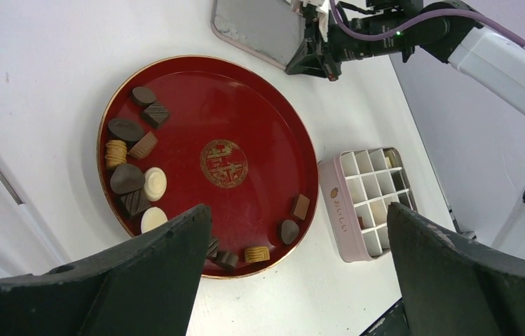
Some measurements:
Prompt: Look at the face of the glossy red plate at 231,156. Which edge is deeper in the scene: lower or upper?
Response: Upper

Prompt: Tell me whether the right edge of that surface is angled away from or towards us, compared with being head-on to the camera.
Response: Away

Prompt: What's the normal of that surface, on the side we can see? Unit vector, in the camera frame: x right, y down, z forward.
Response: [0.51, -0.29, -0.81]

